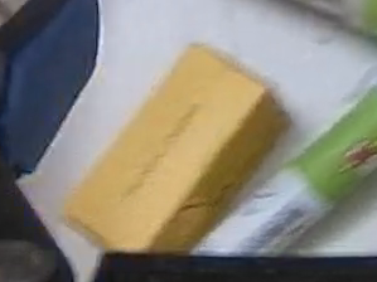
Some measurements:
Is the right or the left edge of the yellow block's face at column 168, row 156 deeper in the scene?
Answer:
The left edge.
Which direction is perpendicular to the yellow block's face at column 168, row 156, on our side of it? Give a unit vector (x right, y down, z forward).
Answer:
(-0.29, -0.29, -0.91)
